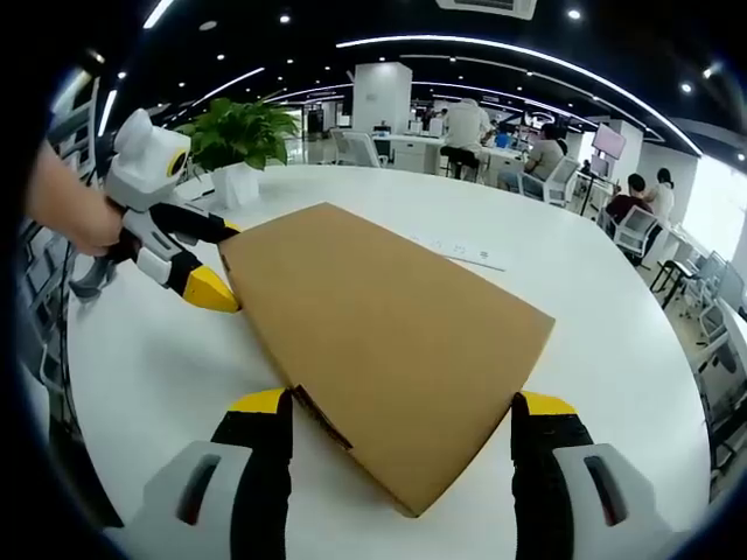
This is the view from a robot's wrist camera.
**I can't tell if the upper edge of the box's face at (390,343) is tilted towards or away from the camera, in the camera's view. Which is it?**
Away from the camera.

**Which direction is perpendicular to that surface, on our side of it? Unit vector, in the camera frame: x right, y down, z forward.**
(-0.03, -0.78, -0.62)

